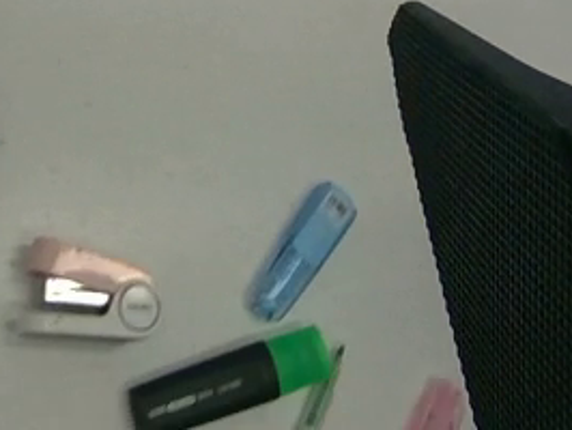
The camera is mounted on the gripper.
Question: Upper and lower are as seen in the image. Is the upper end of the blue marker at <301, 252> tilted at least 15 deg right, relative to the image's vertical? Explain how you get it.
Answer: Ends: upper <344, 189>; lower <256, 316>
Result: Yes

